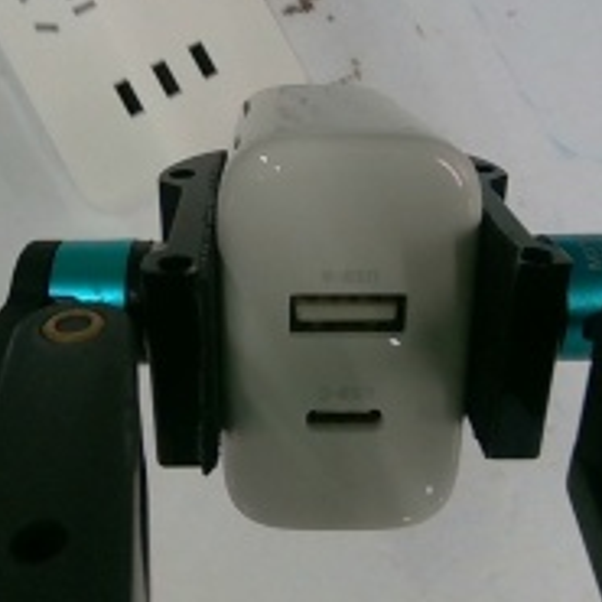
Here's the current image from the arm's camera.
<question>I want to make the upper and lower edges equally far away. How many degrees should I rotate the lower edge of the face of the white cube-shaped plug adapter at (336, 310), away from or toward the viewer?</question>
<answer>Turn it 22° toward the viewer.</answer>
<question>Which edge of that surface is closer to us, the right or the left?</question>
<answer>Left.</answer>
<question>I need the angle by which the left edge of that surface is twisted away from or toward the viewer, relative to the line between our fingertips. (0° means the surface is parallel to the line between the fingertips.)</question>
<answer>1° toward.</answer>
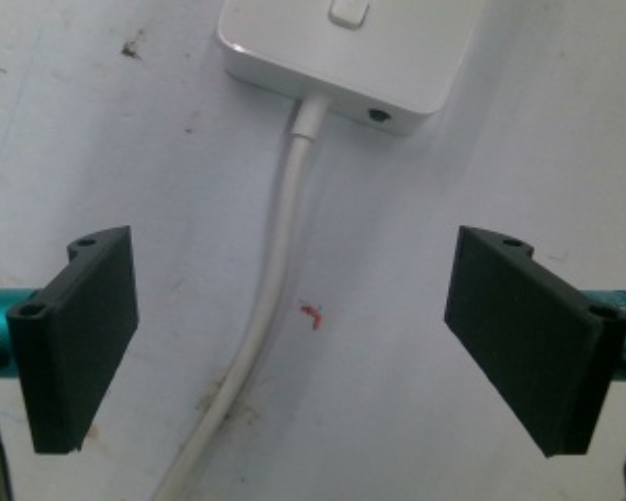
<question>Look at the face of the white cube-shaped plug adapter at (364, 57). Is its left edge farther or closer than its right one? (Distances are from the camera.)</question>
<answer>Closer.</answer>
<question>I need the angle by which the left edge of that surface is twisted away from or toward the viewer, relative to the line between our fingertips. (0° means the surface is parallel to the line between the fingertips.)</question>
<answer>3° away.</answer>
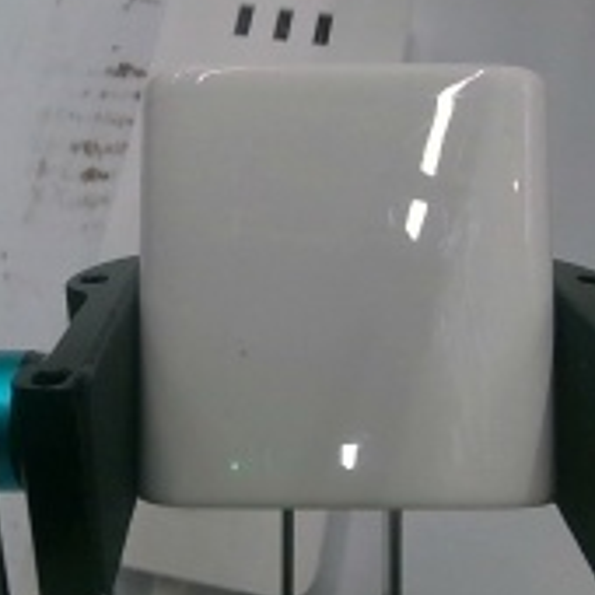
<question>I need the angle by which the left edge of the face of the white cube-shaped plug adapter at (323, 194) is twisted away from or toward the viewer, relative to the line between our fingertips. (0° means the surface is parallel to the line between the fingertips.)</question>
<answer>5° away.</answer>
